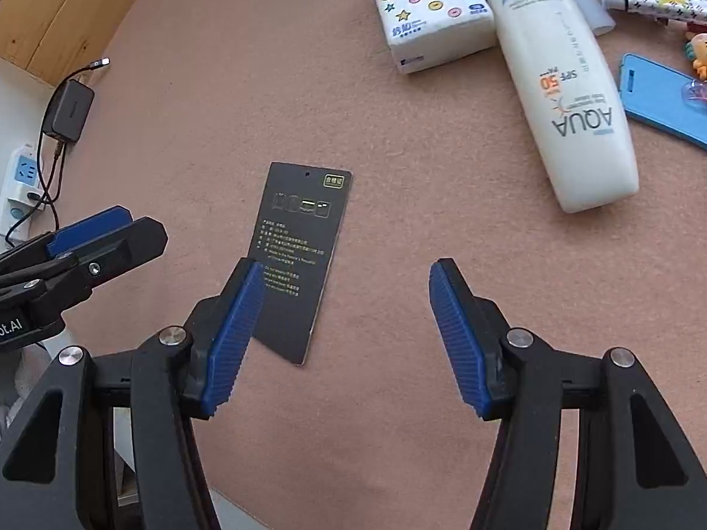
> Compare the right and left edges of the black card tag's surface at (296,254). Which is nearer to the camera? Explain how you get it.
Normal (right, down, forward): [-0.37, -0.09, -0.92]
Result: Right
